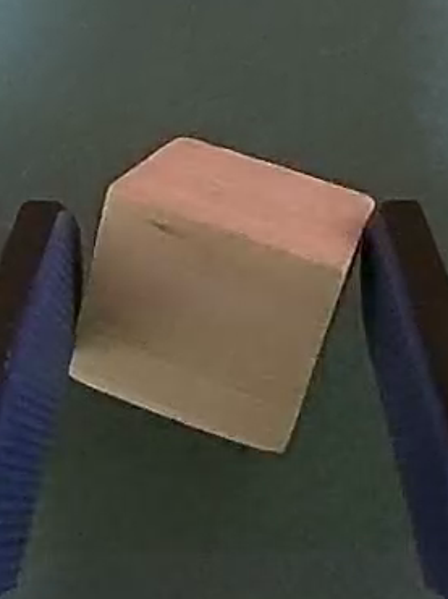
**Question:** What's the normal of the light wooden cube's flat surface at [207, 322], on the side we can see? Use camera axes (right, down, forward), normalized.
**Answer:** x=-0.34, y=0.48, z=-0.81

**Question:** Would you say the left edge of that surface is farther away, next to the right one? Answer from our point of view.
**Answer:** yes

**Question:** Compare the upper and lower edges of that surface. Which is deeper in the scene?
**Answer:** lower

